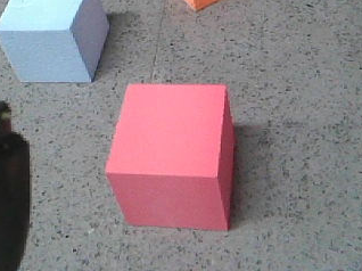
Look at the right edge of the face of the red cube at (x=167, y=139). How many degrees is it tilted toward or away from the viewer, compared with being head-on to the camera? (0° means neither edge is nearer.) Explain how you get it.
Normal (right, down, forward): x=-0.15, y=-0.55, z=-0.82
Result: toward the viewer by 11 degrees
